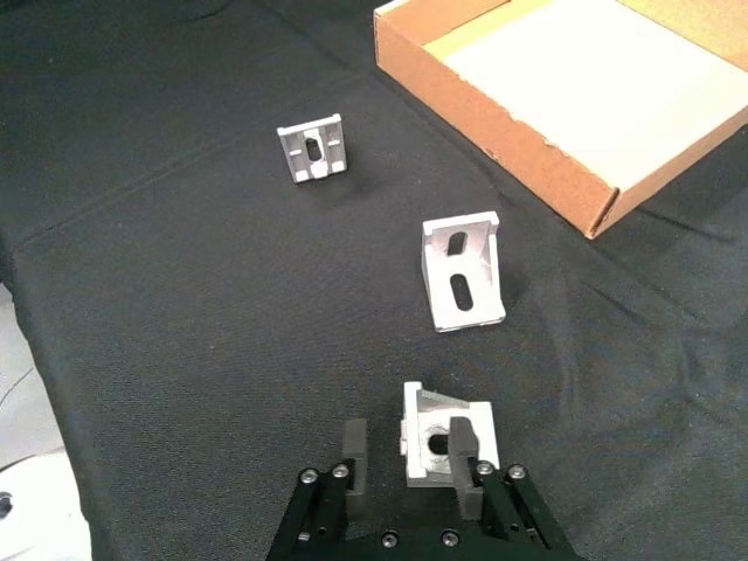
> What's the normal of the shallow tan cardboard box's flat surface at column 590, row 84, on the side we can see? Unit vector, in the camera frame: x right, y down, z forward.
x=-0.02, y=-0.49, z=-0.87
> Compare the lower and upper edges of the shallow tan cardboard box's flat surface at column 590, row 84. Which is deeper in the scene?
upper
